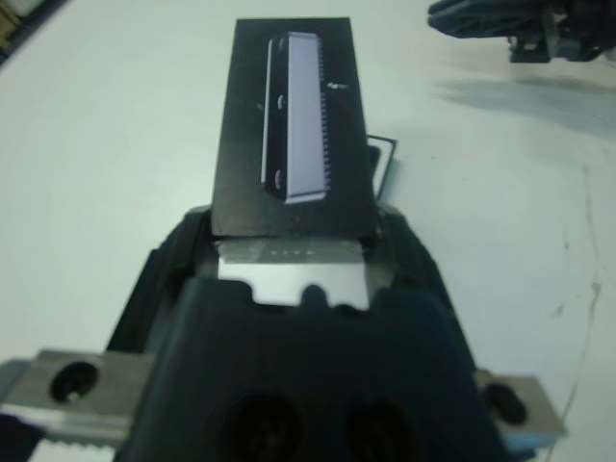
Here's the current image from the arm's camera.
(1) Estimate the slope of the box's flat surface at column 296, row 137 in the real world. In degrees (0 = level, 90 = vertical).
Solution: 6°
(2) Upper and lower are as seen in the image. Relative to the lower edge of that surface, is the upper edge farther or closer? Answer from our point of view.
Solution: farther
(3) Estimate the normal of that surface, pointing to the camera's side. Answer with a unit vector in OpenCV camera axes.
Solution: x=0.02, y=-0.37, z=-0.93
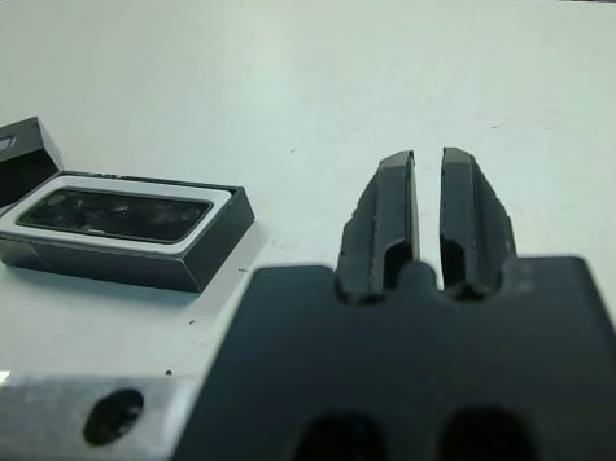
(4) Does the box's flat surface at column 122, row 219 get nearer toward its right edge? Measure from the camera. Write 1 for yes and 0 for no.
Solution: 1
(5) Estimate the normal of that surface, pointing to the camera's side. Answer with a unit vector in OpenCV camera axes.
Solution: x=-0.21, y=-0.70, z=-0.69
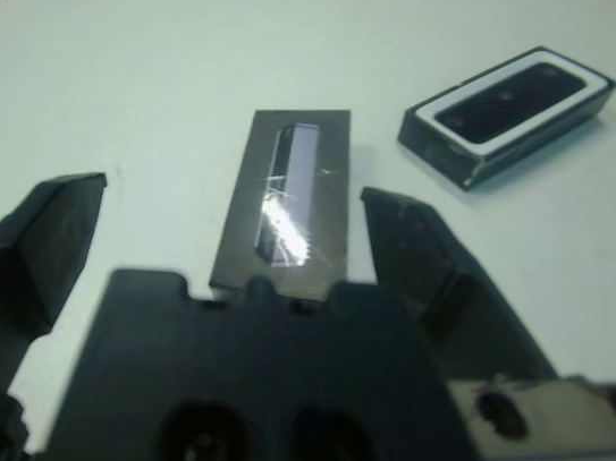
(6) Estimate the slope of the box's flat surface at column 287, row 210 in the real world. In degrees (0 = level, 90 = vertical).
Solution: 1°
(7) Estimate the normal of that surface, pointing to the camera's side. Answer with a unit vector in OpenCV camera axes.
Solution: x=0.01, y=-0.55, z=-0.84
